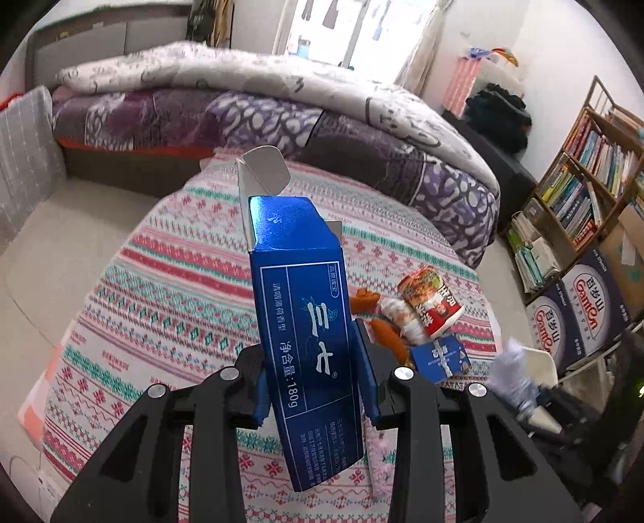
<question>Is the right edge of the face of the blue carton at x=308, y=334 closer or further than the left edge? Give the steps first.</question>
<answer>Normal (right, down, forward): x=0.48, y=-0.10, z=-0.87
Result: Further</answer>
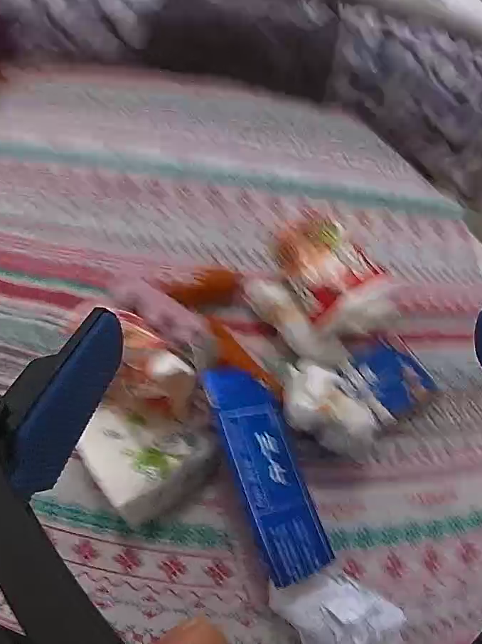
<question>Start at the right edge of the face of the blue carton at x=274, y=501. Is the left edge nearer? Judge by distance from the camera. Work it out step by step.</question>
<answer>Normal (right, down, forward): x=0.39, y=-0.46, z=-0.80
Result: Yes</answer>
